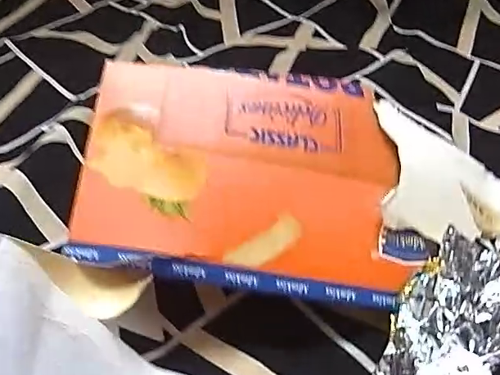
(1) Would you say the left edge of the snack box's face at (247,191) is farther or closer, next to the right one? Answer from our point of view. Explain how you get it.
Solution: Normal (right, down, forward): [0.22, -0.46, -0.86]
Result: closer
